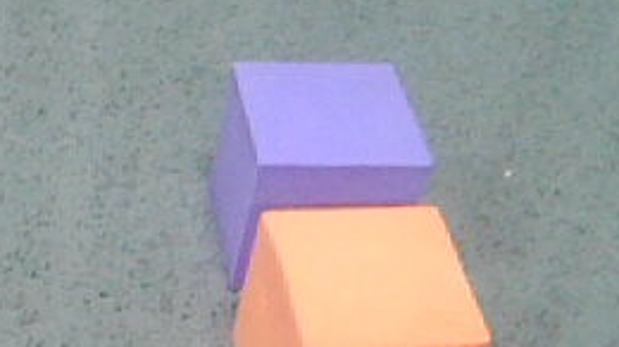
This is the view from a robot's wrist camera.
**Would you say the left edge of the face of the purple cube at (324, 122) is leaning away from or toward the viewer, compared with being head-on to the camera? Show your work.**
Normal (right, down, forward): x=0.18, y=-0.78, z=-0.60
Result: Toward

